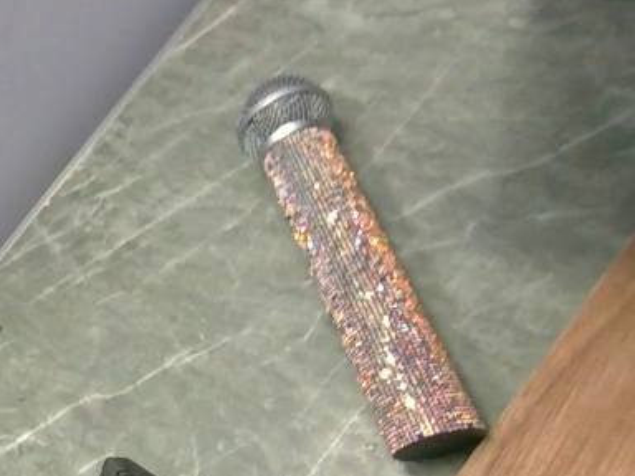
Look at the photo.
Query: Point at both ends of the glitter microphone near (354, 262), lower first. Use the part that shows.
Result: (440, 453) and (270, 79)
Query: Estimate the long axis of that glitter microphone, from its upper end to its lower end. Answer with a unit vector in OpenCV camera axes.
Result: (0.34, 0.79, -0.51)
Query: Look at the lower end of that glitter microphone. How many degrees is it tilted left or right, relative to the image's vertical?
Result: Right by 24 degrees.
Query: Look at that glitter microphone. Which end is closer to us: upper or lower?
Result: Lower.
